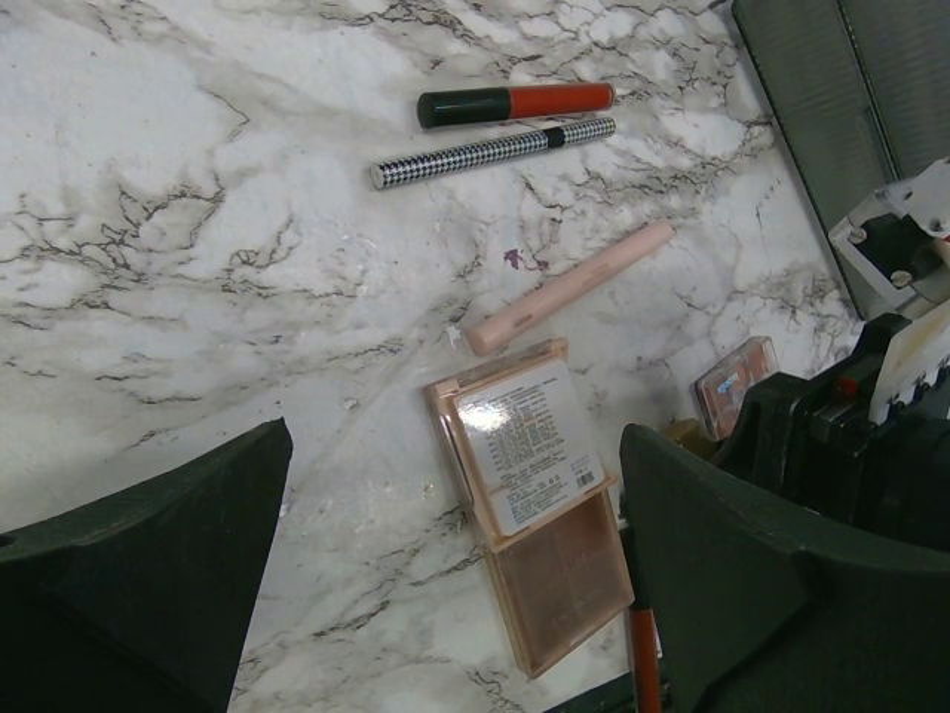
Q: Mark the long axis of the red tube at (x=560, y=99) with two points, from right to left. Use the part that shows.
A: (x=613, y=95) and (x=509, y=103)
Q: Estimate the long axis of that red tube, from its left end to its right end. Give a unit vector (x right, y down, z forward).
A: x=0.79, y=-0.30, z=0.53
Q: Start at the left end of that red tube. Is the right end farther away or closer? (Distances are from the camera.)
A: Farther away.
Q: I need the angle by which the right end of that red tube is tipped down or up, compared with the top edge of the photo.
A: Up by 5°.
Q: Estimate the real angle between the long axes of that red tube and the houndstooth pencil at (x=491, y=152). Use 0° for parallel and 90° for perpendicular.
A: 4°.
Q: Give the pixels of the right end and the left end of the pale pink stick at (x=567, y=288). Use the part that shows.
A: (x=670, y=225) and (x=470, y=346)
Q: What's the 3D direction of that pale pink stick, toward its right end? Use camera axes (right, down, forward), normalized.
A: x=0.74, y=-0.46, z=0.50
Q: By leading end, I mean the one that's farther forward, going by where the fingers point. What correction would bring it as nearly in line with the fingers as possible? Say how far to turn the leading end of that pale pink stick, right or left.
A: Turn it left by 47°.
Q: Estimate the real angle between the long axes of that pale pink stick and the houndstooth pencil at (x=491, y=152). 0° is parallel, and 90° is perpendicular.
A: 7°.
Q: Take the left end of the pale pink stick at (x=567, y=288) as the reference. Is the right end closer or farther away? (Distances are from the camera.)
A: Farther away.
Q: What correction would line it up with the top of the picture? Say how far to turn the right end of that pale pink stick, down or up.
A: Turn it down by 31°.
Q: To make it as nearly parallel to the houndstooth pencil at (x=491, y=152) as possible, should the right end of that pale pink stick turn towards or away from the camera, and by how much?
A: Turn it towards the camera by 1°.
